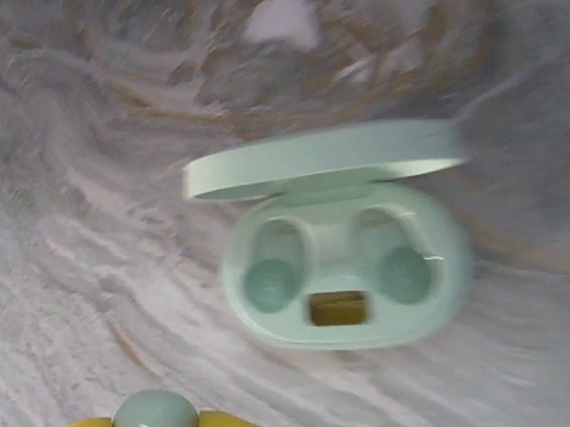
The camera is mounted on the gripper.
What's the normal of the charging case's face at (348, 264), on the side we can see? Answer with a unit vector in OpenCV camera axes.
(-0.21, -0.08, -0.97)
